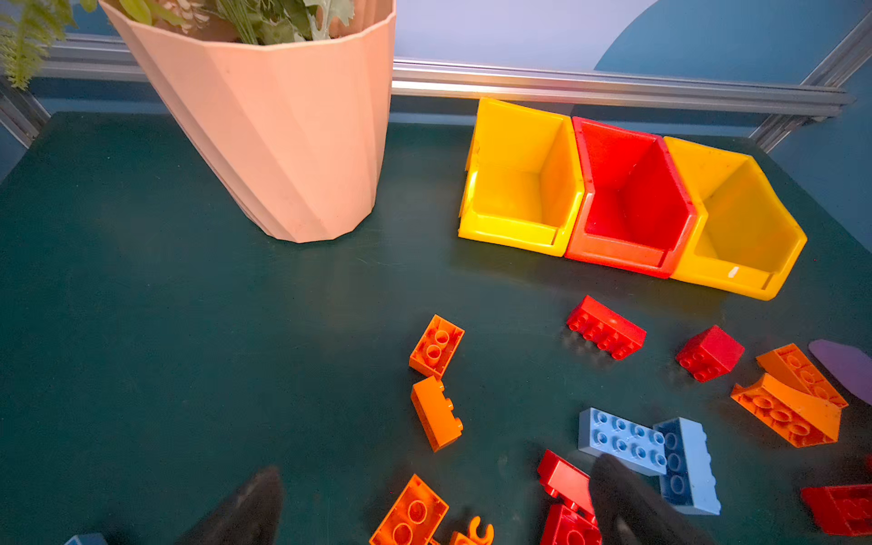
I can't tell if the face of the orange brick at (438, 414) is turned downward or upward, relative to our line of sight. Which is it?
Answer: Up.
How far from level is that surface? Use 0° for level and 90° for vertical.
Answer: 0°.
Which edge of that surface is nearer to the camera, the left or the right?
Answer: Left.
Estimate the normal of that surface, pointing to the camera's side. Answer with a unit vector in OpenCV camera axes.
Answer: [0.14, -0.59, -0.79]
